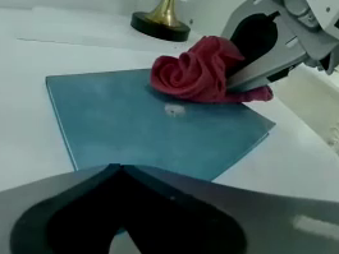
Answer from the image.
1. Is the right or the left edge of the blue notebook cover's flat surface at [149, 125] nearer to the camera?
The left edge.
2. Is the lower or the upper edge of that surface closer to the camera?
The lower edge.
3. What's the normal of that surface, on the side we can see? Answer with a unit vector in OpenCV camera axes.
[0.35, -0.70, -0.62]
